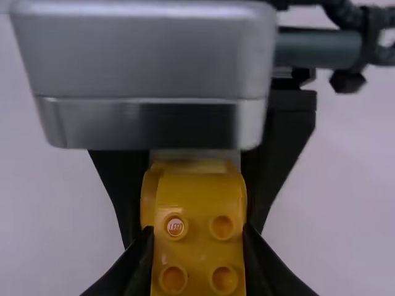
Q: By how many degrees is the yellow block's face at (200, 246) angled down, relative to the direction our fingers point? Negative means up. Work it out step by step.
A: Normal (right, down, forward): x=0.05, y=-0.30, z=-0.95
Fingers: x=0.01, y=-0.43, z=0.90
Result: -42
